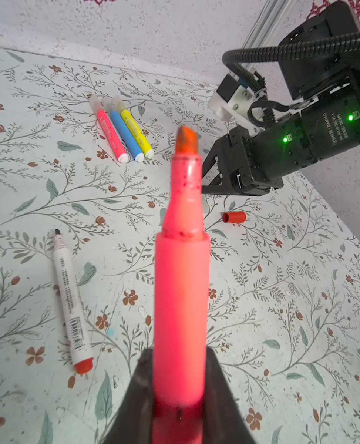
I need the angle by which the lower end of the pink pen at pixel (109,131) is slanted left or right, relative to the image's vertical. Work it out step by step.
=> Ends: lower (125,163); upper (91,95)
Result: 27° right.
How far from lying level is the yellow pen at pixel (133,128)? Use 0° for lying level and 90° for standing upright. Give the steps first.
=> Ends: upper (114,96); lower (151,157)
Axis, lower to upper (right, down, forward): (-0.50, -0.79, 0.35)
Up: (0.42, -0.56, -0.71)
Result: 1°.
